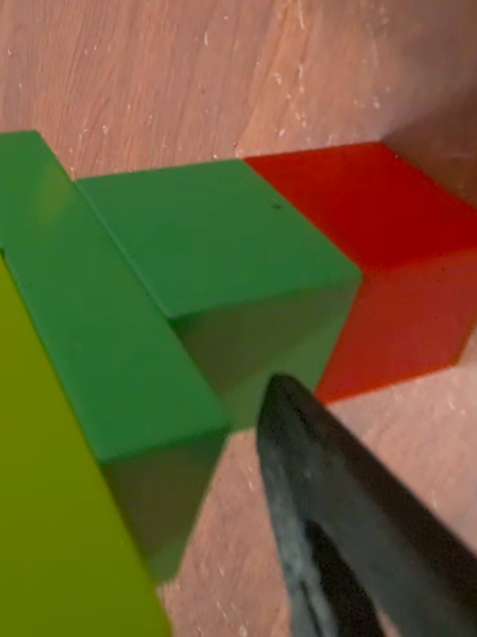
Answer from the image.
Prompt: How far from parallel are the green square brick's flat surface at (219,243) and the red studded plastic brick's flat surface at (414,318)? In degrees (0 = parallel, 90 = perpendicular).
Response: 89°

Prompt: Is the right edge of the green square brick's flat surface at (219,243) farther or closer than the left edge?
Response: Farther

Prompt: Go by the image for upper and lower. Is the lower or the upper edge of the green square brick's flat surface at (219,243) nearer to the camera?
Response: The lower edge

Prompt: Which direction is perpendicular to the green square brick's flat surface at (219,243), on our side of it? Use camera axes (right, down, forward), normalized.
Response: (0.30, -0.70, -0.64)

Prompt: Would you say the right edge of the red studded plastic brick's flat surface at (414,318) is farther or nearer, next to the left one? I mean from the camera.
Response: Farther

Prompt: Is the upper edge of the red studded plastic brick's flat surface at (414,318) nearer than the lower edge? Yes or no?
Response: Yes

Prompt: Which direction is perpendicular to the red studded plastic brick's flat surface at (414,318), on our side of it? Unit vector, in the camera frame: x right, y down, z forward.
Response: (0.56, 0.66, -0.49)

